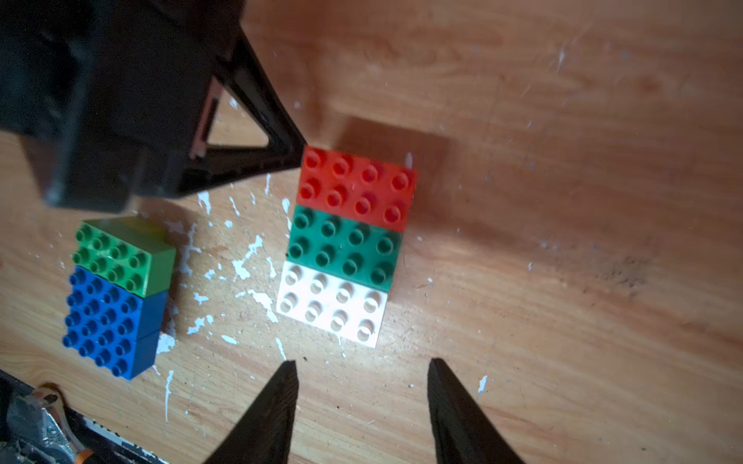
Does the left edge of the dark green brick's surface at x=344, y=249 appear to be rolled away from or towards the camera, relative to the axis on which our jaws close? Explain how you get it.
Normal (right, down, forward): [-0.16, 0.13, -0.98]
Line between the fingertips: [1.00, 0.01, 0.02]
Result: Away from the camera
